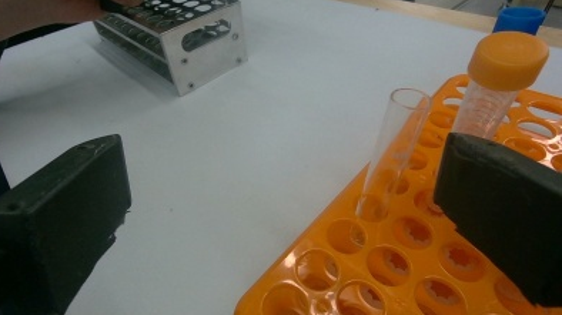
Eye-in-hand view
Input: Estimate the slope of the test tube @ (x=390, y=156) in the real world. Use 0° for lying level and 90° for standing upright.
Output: 84 degrees
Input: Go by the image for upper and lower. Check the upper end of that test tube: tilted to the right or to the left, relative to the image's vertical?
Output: to the right
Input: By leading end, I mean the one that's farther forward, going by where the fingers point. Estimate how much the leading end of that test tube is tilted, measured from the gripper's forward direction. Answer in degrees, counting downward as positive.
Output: 67
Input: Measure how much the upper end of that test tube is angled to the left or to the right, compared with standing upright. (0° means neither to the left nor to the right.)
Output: 3 degrees to the right
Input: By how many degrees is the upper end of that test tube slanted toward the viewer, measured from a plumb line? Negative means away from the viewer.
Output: -5
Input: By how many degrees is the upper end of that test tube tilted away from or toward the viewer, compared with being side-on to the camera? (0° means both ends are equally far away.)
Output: 41 degrees toward the viewer
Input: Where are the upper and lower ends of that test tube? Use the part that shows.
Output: (x=414, y=89) and (x=367, y=220)
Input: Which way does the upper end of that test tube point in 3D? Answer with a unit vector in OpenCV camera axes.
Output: x=0.04, y=-0.74, z=-0.68
